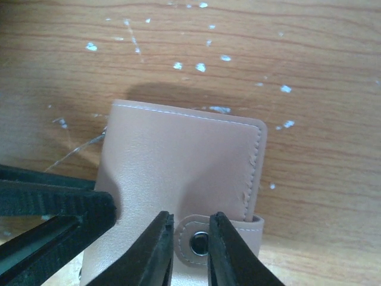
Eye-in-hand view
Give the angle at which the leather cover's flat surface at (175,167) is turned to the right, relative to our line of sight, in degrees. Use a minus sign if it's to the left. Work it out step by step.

Normal (right, down, forward): x=-0.08, y=-0.03, z=-1.00
Result: -8

